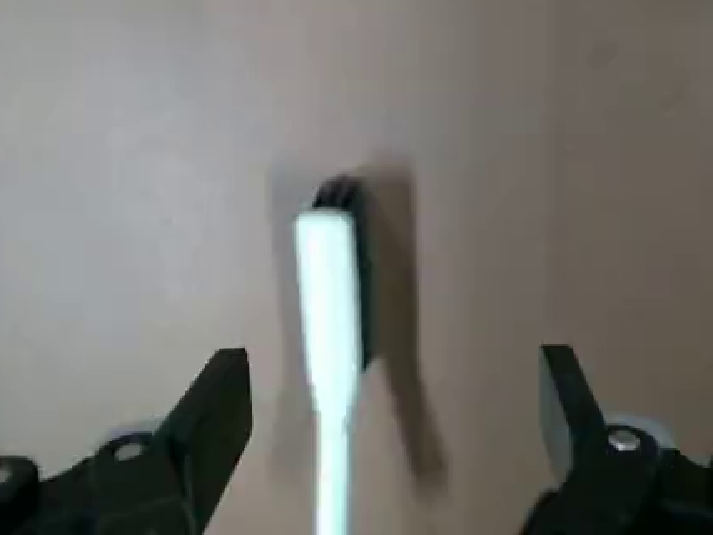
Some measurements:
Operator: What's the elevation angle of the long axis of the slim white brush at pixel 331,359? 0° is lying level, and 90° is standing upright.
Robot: 9°.
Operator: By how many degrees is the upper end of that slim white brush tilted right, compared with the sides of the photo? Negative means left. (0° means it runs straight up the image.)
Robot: -3
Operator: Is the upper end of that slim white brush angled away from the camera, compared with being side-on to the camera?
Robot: No.
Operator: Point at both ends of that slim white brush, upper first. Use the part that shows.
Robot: 323,207 and 339,534
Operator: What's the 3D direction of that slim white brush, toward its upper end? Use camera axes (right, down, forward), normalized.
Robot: [-0.03, -0.84, -0.55]
